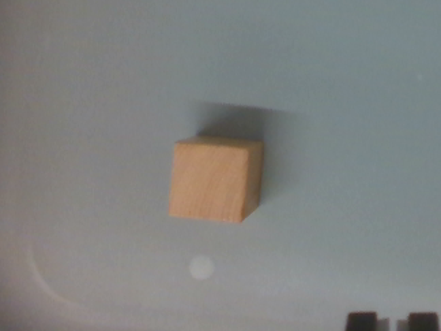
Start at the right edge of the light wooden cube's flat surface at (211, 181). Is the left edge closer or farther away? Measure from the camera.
farther away
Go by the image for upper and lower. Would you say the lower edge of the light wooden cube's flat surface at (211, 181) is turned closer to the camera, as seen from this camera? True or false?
false
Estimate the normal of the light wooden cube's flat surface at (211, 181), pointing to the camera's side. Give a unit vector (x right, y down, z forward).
[-0.26, 0.12, -0.96]
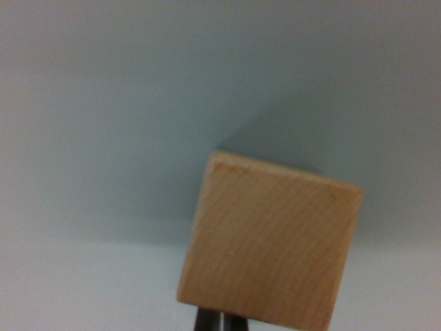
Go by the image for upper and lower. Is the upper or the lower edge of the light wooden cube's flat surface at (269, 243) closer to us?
upper
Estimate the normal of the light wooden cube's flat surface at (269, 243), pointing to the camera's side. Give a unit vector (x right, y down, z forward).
[0.01, 0.10, -1.00]
